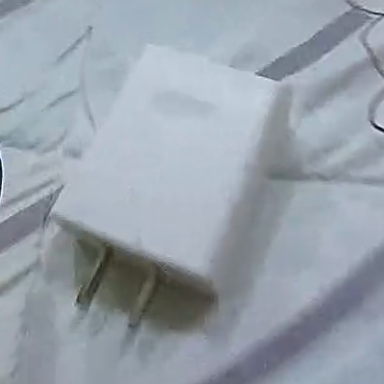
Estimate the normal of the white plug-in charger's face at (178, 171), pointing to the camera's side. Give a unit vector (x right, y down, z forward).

(-0.09, -0.36, -0.93)

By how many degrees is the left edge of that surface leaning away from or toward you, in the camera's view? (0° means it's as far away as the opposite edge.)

7° away from me

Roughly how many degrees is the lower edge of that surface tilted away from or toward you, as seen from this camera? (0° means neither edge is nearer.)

23° toward me

